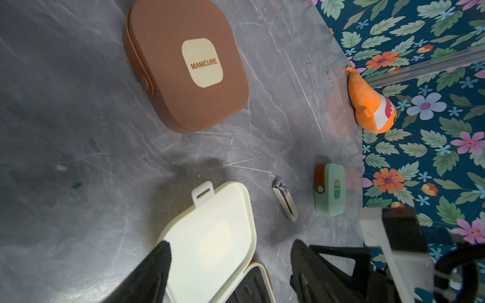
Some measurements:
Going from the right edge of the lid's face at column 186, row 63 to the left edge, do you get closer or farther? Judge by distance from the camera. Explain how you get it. Normal (right, down, forward): x=0.69, y=-0.05, z=-0.72
Result: closer
